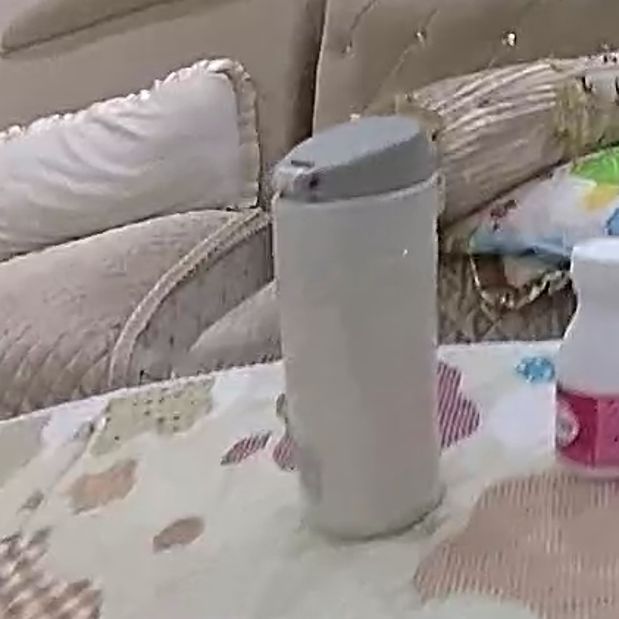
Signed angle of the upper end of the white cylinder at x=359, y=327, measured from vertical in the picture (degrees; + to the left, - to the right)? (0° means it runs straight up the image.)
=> 1
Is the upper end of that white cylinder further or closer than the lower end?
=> Closer.
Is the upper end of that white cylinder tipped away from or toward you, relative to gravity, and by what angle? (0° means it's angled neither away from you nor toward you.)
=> Toward me by 2°.
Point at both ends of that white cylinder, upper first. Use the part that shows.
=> x=364, y=120 and x=369, y=536
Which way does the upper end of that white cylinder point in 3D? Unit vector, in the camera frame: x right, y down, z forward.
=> x=-0.10, y=-0.93, z=-0.36
